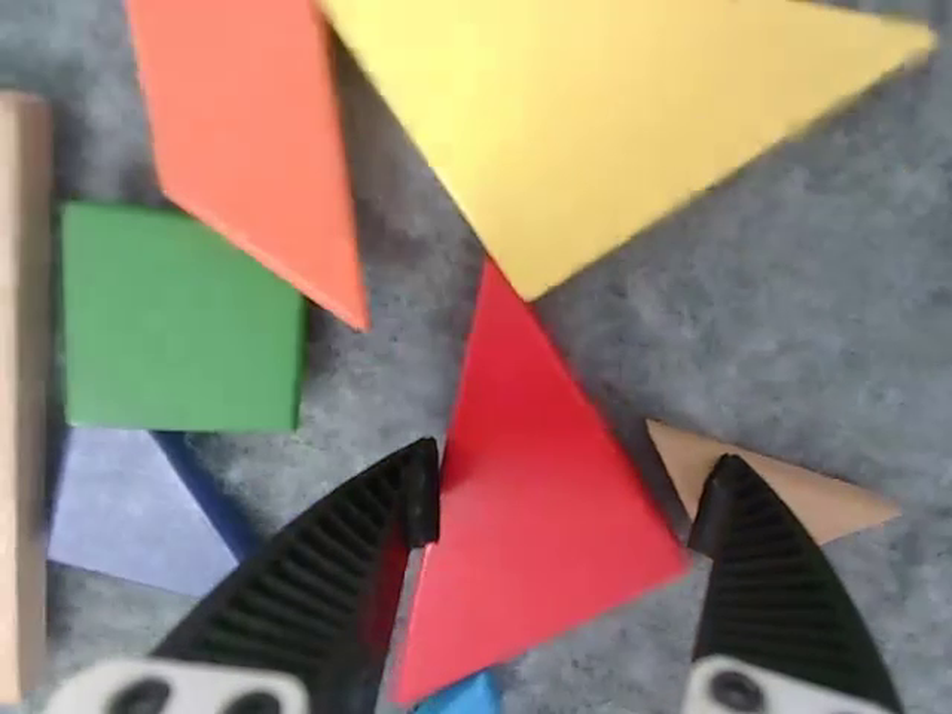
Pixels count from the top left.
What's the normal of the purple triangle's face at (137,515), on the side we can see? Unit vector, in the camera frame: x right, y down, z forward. [-0.02, 0.32, -0.95]
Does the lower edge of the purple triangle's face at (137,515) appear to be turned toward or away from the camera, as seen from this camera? away
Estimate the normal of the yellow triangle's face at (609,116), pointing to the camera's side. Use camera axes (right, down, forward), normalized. [-0.08, 0.37, -0.92]
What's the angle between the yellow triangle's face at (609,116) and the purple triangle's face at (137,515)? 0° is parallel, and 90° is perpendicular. 5 deg
